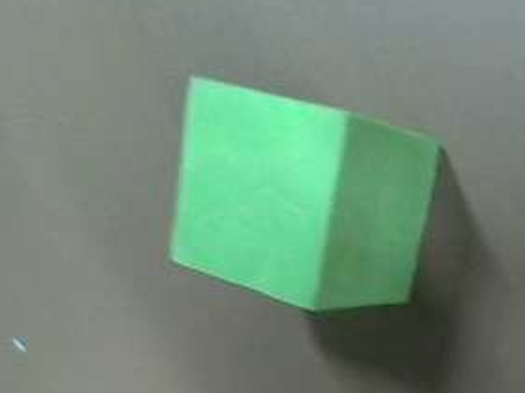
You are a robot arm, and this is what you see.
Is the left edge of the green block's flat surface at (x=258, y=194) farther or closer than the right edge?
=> Farther
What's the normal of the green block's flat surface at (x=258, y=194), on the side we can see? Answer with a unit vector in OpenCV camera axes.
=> x=-0.63, y=-0.03, z=-0.77
